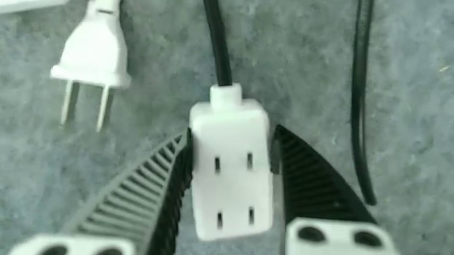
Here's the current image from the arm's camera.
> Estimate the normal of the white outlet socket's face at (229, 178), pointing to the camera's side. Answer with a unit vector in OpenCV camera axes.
(0.13, 0.28, -0.95)
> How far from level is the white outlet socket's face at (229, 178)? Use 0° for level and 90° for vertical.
6 deg
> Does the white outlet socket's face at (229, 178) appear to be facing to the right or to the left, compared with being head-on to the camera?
to the right
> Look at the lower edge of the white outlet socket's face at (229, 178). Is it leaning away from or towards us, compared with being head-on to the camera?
away from us
